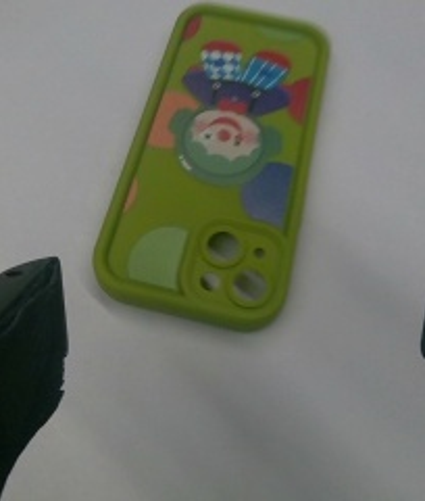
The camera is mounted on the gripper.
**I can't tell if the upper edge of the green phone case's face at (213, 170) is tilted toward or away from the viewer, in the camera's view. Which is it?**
Away.

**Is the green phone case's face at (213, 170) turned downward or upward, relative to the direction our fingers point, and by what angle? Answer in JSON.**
{"direction": "up", "degrees": 38}

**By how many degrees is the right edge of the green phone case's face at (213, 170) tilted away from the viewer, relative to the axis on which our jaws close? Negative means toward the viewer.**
-1

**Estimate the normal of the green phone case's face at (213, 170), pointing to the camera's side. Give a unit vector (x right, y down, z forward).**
x=0.02, y=-0.36, z=-0.93

